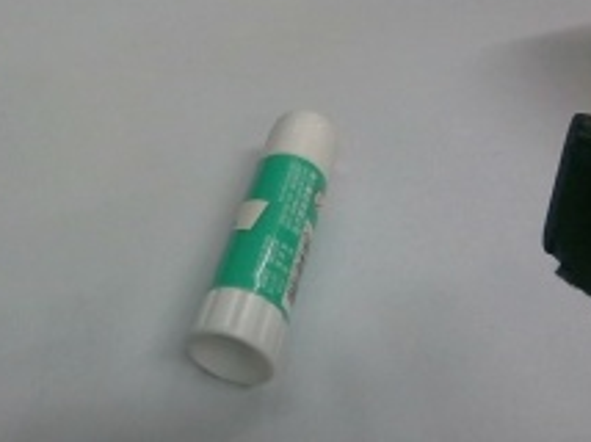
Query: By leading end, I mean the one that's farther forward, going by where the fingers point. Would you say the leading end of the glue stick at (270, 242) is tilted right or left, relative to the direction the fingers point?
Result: right
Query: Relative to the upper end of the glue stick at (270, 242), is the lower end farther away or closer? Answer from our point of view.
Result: closer
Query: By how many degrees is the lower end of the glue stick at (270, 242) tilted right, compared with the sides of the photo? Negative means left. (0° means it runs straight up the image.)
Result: -19
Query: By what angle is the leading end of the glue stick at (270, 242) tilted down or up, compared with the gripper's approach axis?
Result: up by 23 deg
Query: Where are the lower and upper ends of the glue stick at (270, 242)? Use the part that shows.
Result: (222, 378) and (314, 114)
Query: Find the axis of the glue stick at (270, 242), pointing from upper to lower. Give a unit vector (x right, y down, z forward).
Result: (-0.24, 0.73, -0.64)
